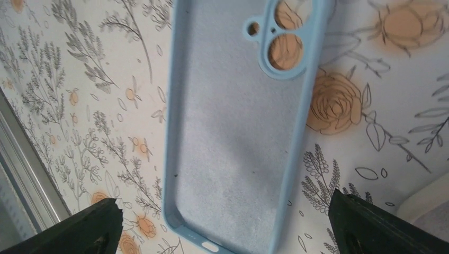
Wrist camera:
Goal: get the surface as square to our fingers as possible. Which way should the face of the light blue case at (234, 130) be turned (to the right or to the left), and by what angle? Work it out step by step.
Normal (right, down, forward): x=-0.49, y=0.18, z=-0.85
Fingers: x=0.03, y=-0.42, z=0.91
Result: Turn it 28° to the right.
